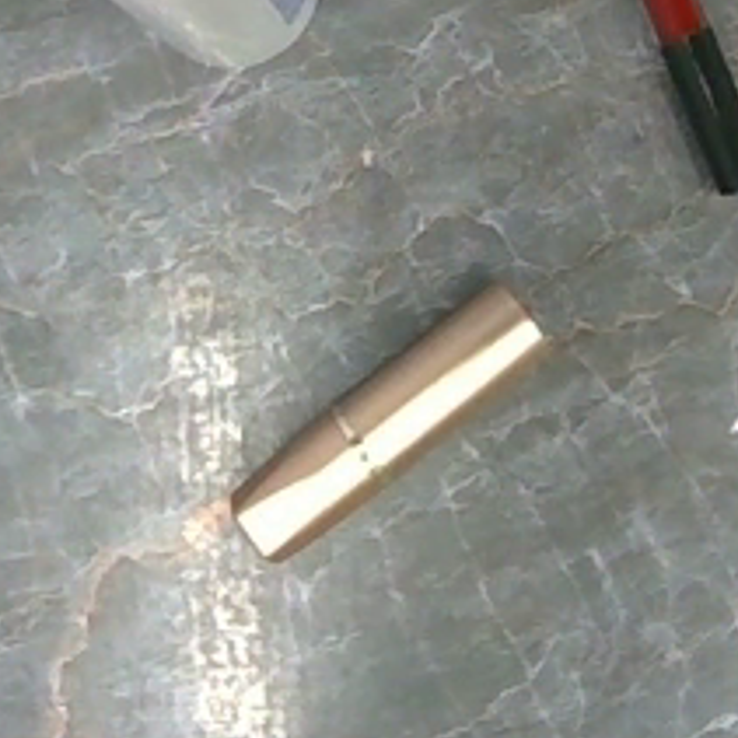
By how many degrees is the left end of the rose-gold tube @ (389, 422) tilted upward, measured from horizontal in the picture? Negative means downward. -39
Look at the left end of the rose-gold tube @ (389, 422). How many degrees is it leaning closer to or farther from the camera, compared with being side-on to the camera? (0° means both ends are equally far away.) Farther by 5 degrees.
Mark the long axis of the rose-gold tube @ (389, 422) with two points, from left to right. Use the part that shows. (246, 538) and (526, 310)
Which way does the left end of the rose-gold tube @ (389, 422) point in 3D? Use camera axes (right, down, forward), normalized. [-0.79, 0.61, 0.08]
